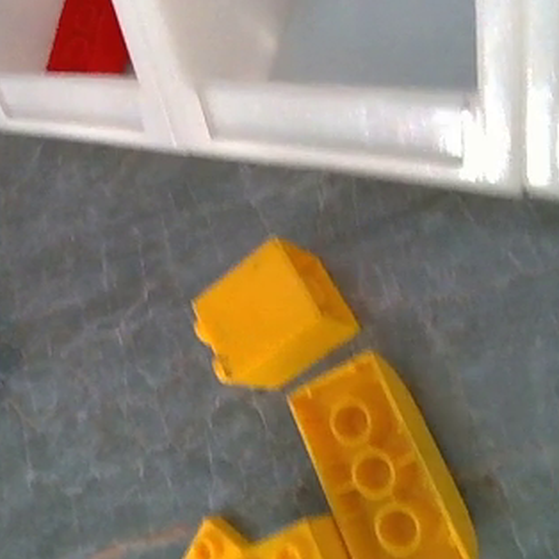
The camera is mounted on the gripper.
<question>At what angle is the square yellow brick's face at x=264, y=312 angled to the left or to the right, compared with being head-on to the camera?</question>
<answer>To the left by 30 deg</answer>
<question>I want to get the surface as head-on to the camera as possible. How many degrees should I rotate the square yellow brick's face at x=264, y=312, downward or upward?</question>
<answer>Turn it downward by 10 deg</answer>
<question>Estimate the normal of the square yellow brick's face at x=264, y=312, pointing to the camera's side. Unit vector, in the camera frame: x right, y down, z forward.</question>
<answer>(-0.47, -0.19, -0.86)</answer>
